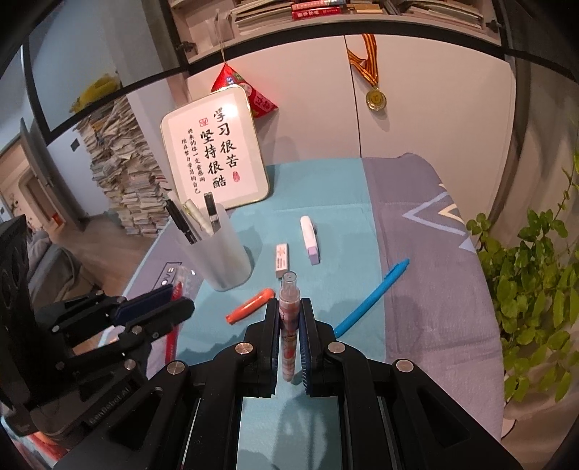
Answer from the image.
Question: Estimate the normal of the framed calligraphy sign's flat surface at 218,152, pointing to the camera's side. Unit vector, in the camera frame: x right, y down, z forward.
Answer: [-0.02, 0.31, -0.95]

